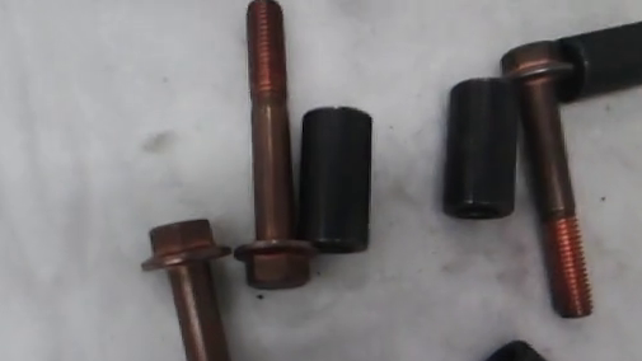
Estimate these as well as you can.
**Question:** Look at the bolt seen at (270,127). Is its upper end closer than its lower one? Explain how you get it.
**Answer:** Ends: upper (263,0); lower (276,241)
Axis, lower to upper (right, down, forward): [-0.07, -0.93, 0.35]
Result: No

